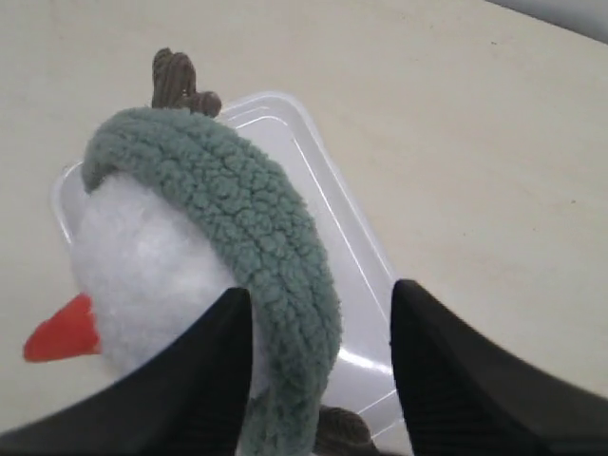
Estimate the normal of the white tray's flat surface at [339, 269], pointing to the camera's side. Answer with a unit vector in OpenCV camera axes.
x=0.12, y=-0.23, z=-0.97
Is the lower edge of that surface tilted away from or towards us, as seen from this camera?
Towards
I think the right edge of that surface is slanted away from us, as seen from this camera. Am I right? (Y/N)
Y
